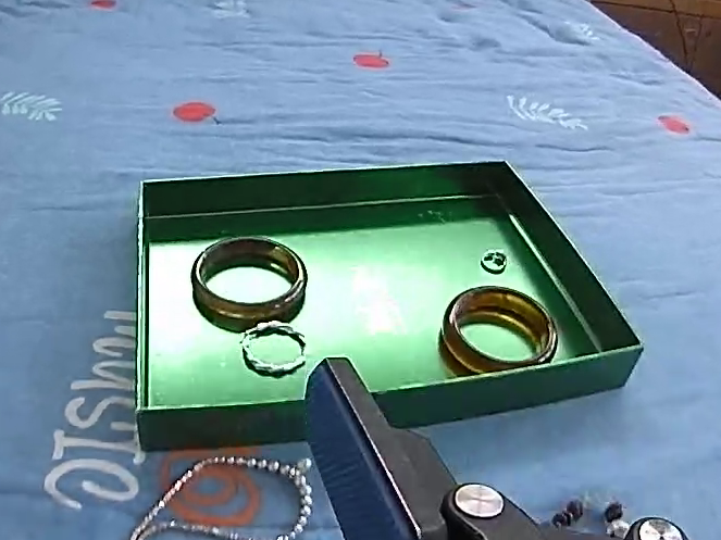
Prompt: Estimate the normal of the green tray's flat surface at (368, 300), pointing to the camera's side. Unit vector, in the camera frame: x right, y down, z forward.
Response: [0.12, -0.77, -0.63]

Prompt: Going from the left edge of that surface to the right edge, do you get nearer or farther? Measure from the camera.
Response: farther

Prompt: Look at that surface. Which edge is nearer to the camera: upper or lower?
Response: lower

